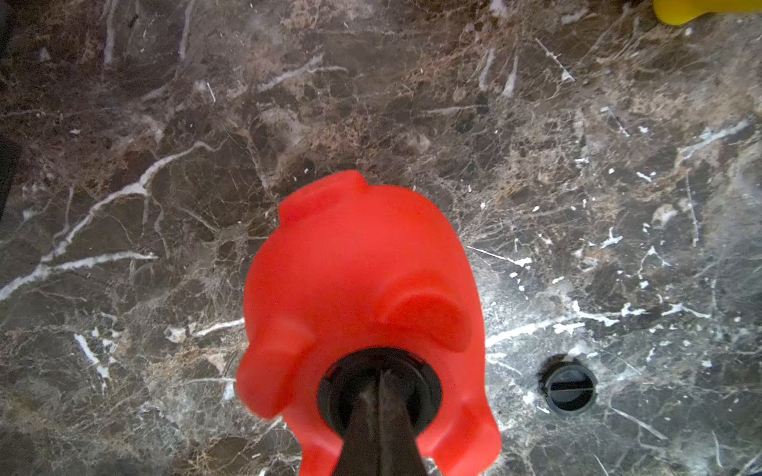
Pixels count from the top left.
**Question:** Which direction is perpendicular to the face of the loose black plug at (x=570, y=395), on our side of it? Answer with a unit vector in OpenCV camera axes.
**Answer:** (-0.12, 0.05, -0.99)

